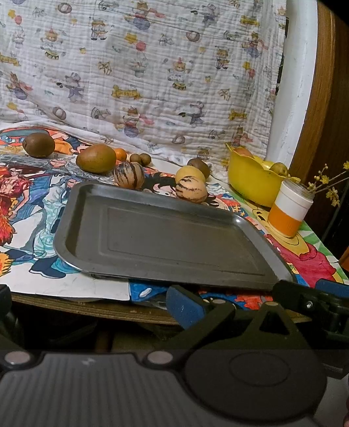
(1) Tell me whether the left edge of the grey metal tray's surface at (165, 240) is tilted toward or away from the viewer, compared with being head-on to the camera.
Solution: toward
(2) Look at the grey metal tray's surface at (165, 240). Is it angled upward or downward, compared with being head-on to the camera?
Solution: up
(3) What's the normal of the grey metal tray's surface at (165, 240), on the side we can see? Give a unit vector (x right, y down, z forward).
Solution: [0.32, -0.86, -0.40]
